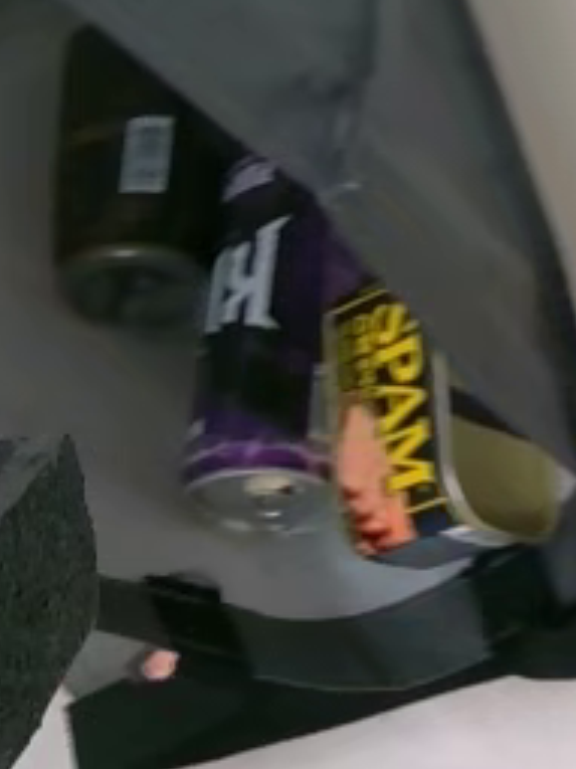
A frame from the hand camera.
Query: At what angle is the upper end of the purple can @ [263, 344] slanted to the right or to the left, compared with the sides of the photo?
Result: To the right by 4°.
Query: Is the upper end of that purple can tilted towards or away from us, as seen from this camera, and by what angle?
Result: Away from us by 32°.
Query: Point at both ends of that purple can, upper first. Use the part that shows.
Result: [276, 159] and [251, 529]
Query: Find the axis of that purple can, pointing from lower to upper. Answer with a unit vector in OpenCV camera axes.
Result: x=0.05, y=-0.87, z=0.48
